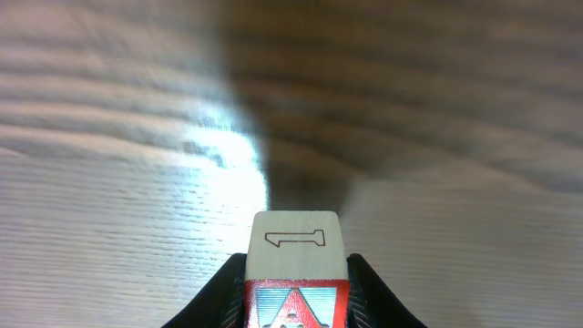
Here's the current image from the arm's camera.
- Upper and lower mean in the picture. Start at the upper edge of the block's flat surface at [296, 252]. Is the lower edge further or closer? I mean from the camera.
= closer
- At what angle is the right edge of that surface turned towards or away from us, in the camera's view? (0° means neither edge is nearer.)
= 0°
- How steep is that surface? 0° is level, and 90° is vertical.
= 89°
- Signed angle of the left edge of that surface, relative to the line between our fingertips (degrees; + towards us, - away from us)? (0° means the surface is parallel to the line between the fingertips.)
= -1
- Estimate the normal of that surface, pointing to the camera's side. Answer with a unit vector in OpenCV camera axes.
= [-0.01, -0.87, -0.49]
